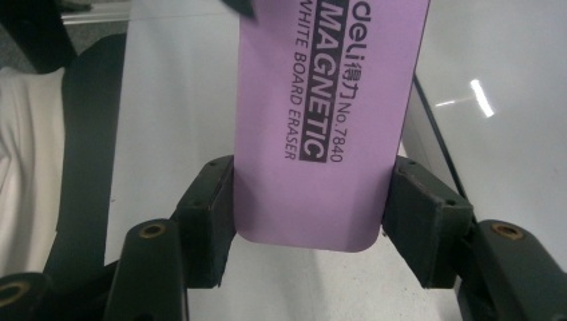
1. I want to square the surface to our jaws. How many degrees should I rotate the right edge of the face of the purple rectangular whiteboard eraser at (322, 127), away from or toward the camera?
turn it away from the camera by 3°
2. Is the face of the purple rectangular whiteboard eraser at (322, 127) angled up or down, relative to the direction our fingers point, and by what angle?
up by 1°
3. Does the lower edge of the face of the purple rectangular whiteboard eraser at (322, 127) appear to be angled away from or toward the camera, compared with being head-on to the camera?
away from the camera
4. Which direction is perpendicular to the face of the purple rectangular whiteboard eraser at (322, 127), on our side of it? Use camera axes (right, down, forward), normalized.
[-0.05, 0.29, -0.96]
